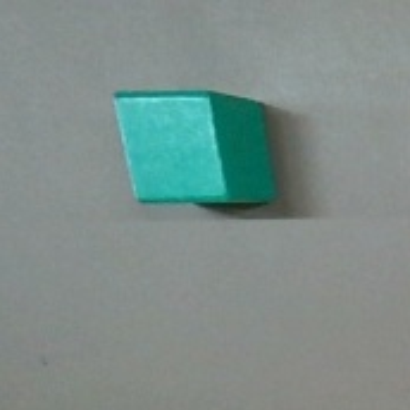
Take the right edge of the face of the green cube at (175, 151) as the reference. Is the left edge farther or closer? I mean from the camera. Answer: Farther
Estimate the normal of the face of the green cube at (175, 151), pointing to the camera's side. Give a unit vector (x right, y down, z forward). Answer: (-0.50, 0.02, -0.87)
